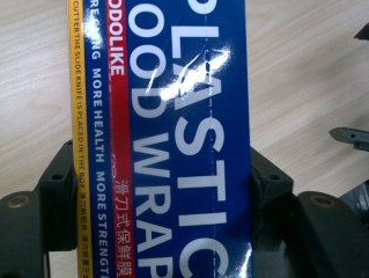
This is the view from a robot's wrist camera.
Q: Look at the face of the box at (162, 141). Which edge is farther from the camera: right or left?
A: right
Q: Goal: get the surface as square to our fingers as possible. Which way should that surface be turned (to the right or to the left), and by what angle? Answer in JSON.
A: {"turn": "left", "degrees": 2}
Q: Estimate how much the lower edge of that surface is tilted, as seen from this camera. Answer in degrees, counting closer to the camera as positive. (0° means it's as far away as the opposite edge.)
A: -1
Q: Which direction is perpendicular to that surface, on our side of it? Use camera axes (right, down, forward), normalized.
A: x=0.26, y=0.00, z=-0.97
